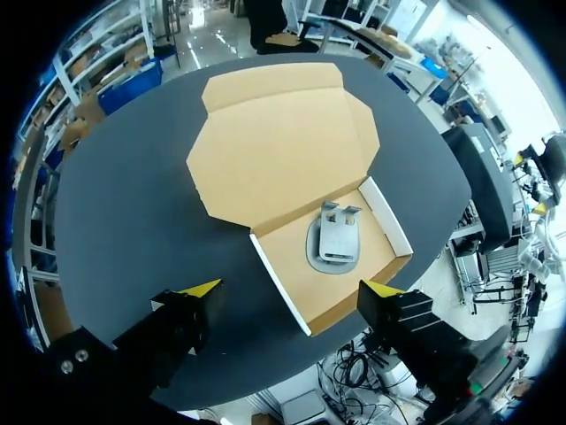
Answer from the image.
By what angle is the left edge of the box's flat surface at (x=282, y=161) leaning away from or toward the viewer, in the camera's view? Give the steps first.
Normal (right, down, forward): [0.41, 0.23, -0.88]
Result: toward by 24 degrees
